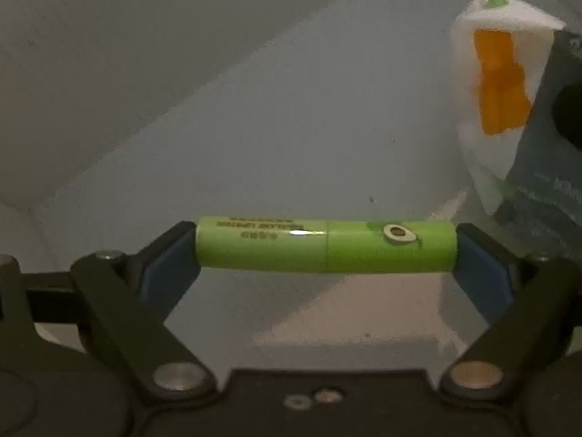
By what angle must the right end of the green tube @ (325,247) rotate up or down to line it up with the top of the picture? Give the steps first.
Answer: Ends: right (456,246); left (195,242)
Result: turn it 1° up
